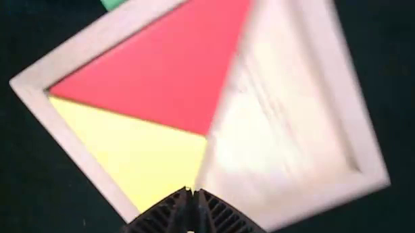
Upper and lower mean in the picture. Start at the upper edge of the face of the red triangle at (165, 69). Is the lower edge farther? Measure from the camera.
Yes.
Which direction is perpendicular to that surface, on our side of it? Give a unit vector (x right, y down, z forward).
x=-0.01, y=0.34, z=-0.94
